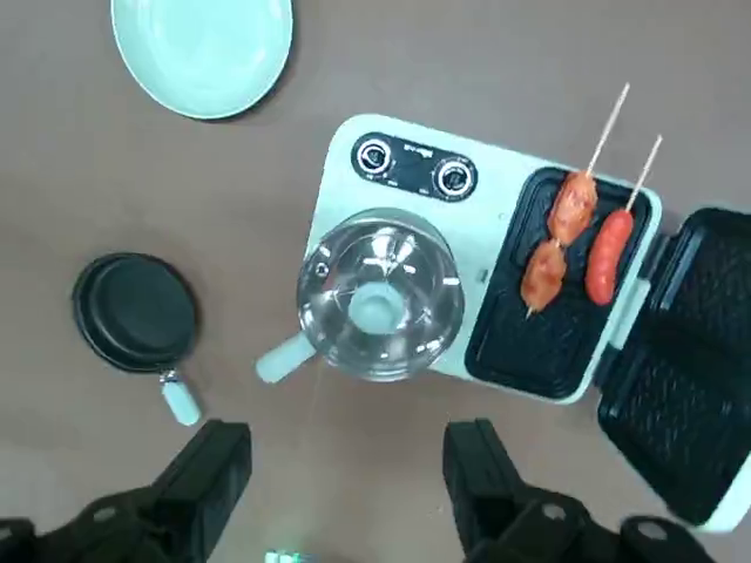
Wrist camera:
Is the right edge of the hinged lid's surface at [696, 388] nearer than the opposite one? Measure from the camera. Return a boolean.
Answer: true
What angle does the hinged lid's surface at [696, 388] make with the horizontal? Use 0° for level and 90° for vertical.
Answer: 81 deg
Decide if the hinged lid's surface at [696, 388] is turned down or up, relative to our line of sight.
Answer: up
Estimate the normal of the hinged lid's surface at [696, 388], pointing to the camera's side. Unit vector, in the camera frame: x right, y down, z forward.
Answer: x=-0.97, y=-0.22, z=-0.13
